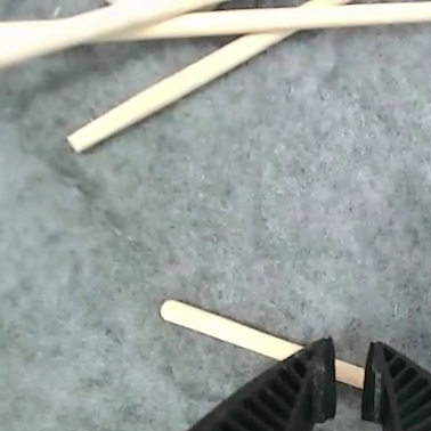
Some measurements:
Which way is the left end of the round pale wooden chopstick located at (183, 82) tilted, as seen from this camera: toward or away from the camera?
Toward
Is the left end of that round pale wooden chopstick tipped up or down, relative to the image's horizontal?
Down
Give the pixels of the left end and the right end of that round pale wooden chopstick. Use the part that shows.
(70, 144) and (290, 24)
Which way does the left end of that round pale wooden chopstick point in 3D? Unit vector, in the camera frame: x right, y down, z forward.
x=-0.80, y=0.57, z=-0.19
